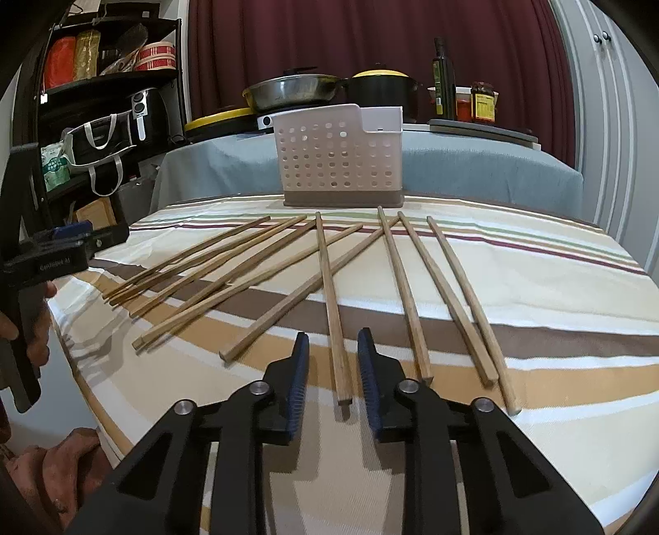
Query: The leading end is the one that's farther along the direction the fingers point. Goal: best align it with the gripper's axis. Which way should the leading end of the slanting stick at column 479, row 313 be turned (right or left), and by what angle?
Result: turn it left by 8°
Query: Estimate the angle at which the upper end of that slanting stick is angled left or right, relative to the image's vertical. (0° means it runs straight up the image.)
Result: left by 24°
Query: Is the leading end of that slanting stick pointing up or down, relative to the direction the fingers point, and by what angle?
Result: up by 19°
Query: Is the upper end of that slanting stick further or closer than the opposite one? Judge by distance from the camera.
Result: further
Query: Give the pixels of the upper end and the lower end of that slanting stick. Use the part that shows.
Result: column 428, row 216 and column 514, row 414
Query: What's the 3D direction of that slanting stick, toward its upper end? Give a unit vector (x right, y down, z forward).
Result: [0.15, -0.51, 0.85]
